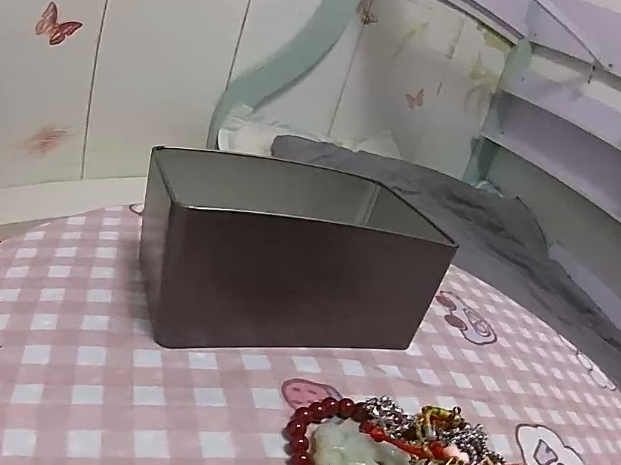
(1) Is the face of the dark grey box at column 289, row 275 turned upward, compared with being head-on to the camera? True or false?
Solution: False
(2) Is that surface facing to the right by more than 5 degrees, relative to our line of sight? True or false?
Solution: True
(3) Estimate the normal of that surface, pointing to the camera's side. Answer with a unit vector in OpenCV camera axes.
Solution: [0.37, 0.44, -0.82]
